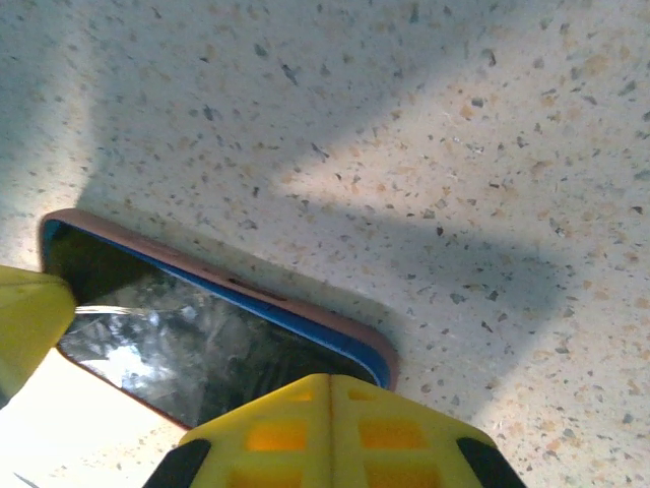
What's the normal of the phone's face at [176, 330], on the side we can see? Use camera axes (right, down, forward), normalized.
[-0.37, 0.32, -0.87]
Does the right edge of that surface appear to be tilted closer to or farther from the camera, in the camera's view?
Closer
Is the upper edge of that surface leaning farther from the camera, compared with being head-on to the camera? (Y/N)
N
